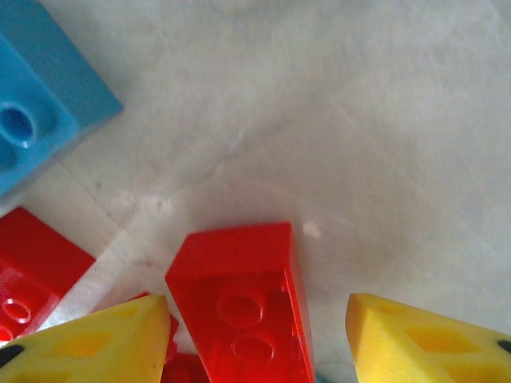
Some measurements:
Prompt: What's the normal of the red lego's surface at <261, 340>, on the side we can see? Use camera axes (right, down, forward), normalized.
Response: (-0.09, 0.40, -0.91)

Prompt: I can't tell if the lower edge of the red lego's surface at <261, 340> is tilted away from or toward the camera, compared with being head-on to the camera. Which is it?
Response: away

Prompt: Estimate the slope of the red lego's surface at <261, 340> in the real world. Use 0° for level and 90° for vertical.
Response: 4°

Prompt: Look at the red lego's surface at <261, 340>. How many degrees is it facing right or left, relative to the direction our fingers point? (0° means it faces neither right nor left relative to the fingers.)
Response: left by 6°

